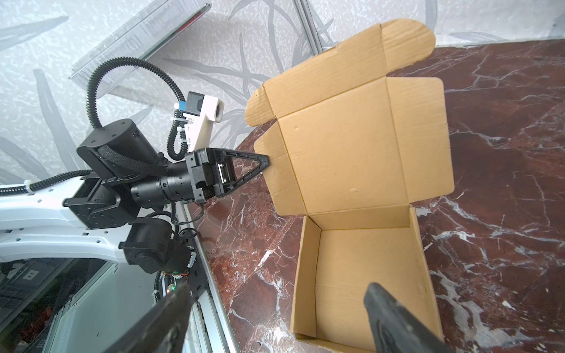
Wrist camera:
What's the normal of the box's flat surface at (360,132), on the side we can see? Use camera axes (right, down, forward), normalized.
(-0.38, 0.47, -0.80)

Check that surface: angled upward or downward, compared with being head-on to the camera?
Downward

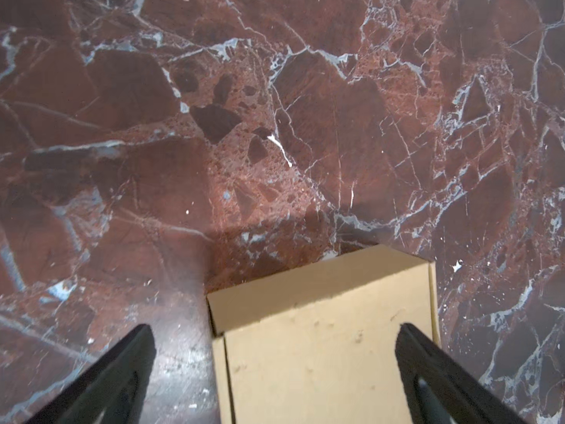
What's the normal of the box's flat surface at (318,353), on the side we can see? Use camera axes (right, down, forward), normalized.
(0.38, 0.12, -0.92)

